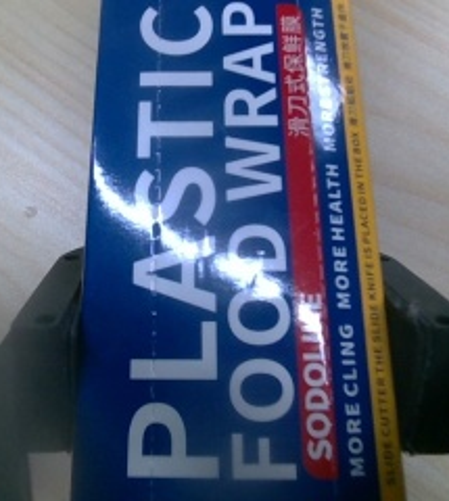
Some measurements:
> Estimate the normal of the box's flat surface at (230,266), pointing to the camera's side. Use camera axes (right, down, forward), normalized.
[0.05, -0.26, -0.96]
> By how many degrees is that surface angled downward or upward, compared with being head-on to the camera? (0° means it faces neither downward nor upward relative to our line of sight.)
13° up.
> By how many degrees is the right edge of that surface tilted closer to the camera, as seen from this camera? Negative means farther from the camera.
-4
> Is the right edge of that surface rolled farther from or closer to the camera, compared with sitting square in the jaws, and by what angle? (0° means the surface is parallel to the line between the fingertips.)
3° closer.
